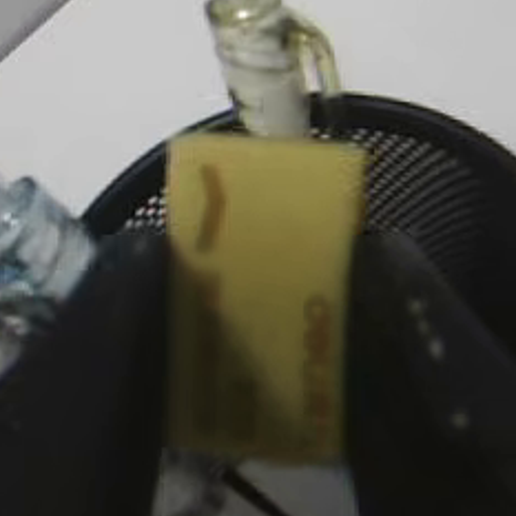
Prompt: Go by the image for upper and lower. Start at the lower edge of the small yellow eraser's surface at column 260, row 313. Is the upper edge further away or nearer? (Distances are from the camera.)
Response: Nearer.

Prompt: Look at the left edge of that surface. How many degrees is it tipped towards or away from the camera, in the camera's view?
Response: Away by 1°.

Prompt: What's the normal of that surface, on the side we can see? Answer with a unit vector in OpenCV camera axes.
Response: (-0.02, 0.20, -0.98)

